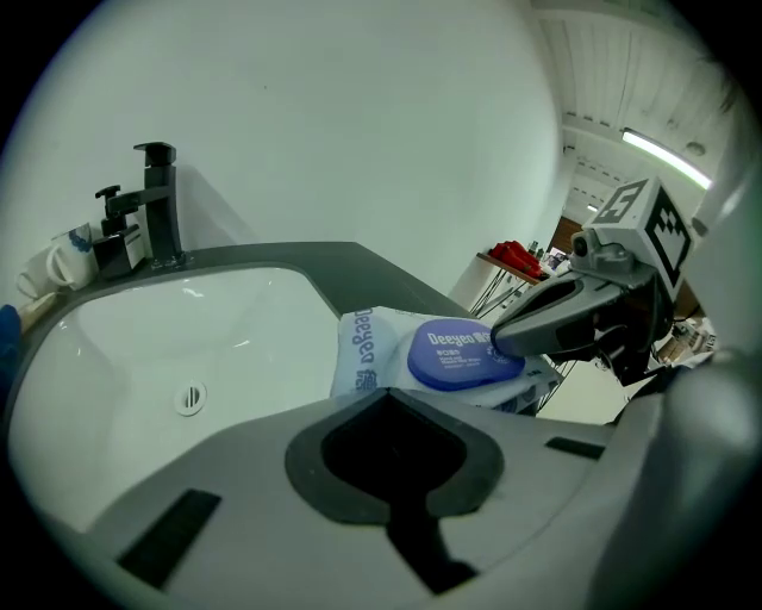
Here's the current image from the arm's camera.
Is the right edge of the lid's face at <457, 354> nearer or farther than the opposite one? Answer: Farther
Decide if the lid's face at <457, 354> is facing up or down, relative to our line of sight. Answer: Up
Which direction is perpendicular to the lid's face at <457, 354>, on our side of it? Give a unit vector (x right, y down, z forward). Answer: (0.13, -0.78, -0.62)
